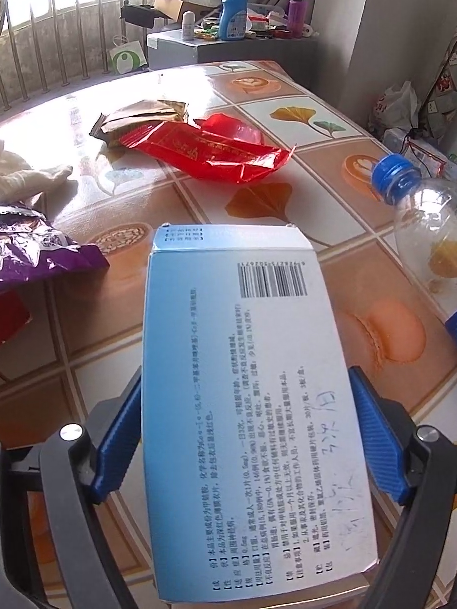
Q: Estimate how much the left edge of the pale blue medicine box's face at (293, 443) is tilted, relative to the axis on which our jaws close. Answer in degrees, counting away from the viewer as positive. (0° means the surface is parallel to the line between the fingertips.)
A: 0
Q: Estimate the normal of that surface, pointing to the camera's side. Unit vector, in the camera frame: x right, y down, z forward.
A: x=-0.04, y=-0.46, z=-0.89
